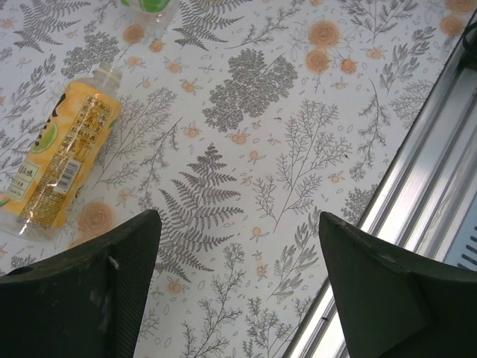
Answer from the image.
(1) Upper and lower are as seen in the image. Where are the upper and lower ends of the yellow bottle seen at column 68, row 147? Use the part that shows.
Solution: column 113, row 66 and column 19, row 236
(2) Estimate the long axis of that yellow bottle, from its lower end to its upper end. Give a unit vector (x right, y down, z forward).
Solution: x=0.37, y=-0.91, z=0.21
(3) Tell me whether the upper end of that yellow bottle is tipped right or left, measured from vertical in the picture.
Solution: right
